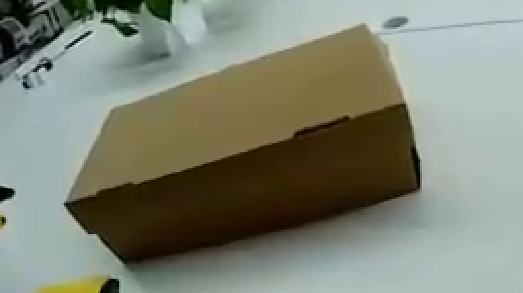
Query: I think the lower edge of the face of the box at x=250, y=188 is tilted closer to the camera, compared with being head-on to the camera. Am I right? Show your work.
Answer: Normal (right, down, forward): [-0.01, 0.62, -0.78]
Result: nope
